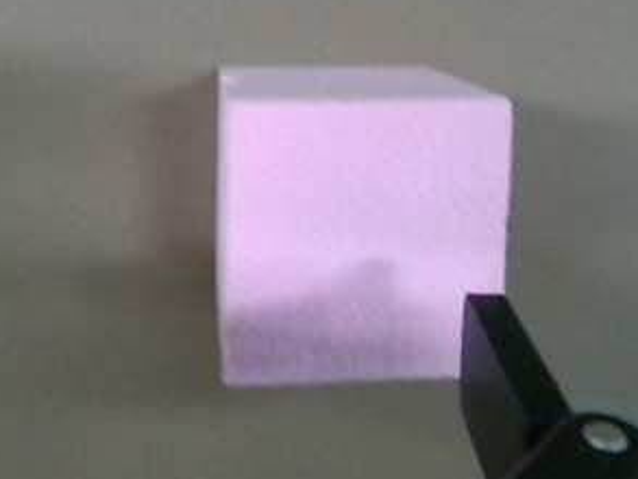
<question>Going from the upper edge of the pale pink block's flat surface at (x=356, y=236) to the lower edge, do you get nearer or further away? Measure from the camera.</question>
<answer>Further away</answer>
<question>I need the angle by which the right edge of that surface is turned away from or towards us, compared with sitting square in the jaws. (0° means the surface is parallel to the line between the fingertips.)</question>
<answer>Away from us by 6°</answer>
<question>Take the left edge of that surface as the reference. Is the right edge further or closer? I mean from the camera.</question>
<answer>Further</answer>
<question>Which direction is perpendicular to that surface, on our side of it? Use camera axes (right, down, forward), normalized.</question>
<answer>[0.15, 0.30, -0.94]</answer>
